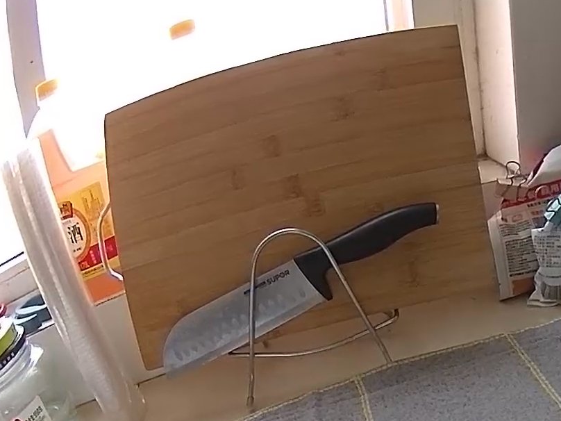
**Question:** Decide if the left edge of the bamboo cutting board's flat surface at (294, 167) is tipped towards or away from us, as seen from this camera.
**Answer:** Away from us.

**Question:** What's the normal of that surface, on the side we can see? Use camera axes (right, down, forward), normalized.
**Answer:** (-0.20, -0.05, -0.98)

